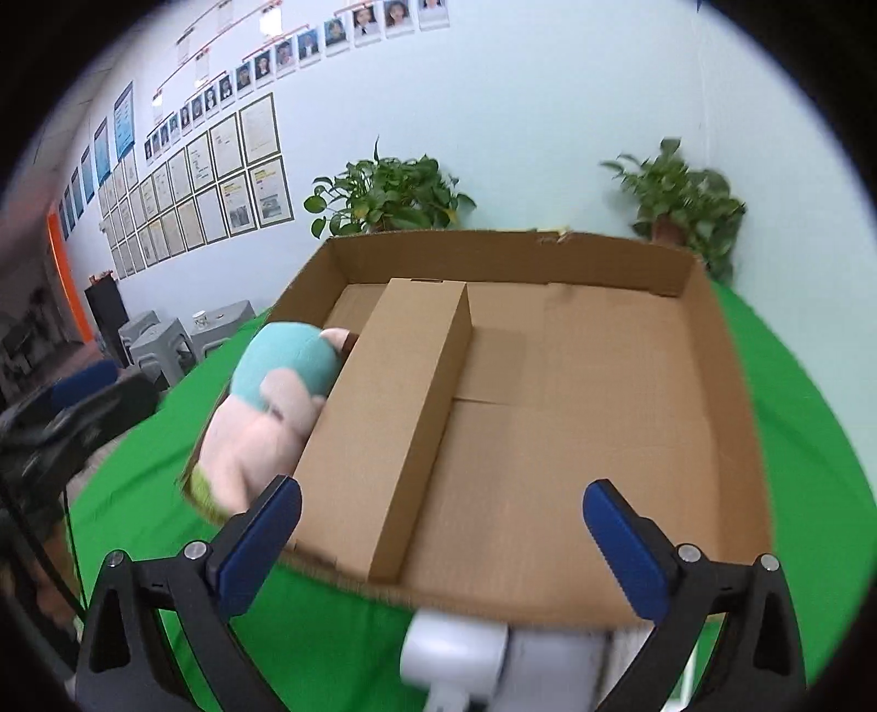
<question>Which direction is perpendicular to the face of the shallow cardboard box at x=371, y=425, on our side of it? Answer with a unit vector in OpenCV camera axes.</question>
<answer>(-0.14, -0.63, -0.76)</answer>
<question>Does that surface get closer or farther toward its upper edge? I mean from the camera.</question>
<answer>farther</answer>
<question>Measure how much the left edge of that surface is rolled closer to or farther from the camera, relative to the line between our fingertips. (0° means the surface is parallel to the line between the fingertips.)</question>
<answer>8 degrees farther</answer>
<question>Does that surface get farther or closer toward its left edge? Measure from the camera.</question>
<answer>farther</answer>
